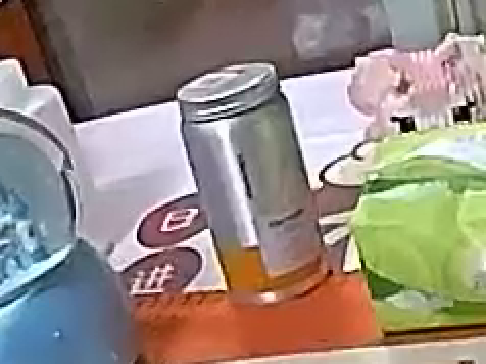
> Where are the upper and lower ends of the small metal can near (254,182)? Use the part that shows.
(220,67) and (288,297)
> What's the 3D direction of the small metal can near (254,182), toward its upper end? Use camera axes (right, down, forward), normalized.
x=-0.28, y=-0.92, z=-0.28
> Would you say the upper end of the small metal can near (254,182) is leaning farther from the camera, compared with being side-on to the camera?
no
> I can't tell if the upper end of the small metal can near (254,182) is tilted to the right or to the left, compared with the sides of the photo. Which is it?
left
